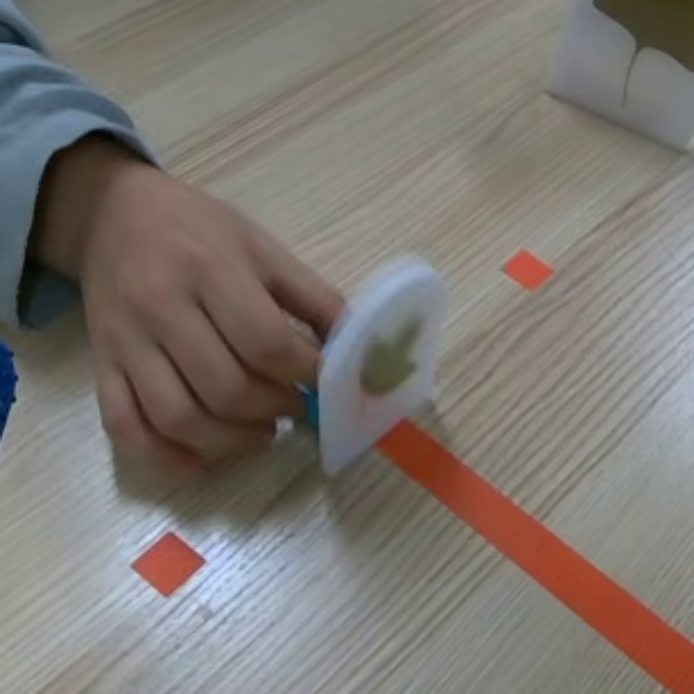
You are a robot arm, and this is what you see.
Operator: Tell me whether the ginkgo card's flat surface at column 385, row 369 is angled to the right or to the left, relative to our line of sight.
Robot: Right
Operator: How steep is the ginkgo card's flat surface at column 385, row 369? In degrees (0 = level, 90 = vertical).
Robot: 86°
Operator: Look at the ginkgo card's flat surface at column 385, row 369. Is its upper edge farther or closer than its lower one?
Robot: Closer
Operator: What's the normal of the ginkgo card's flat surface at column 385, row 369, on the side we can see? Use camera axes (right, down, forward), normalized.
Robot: [0.70, 0.52, -0.48]
